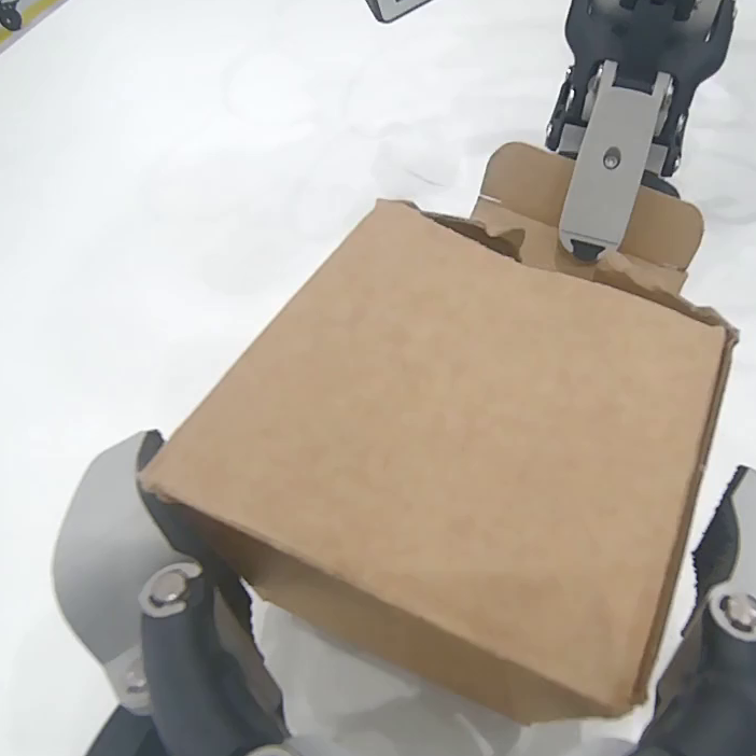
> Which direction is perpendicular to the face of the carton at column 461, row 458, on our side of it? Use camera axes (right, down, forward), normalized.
(-0.08, -0.51, -0.86)
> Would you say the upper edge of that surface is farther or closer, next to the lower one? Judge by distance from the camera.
farther
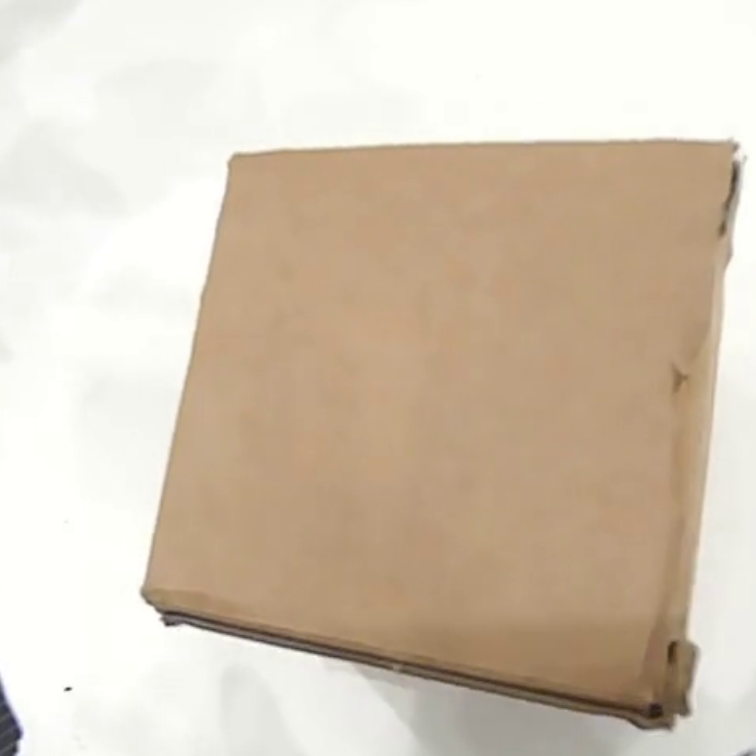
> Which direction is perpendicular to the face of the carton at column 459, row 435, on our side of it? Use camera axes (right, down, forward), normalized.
(-0.30, -0.34, -0.89)
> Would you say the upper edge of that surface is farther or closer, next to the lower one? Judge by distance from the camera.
farther
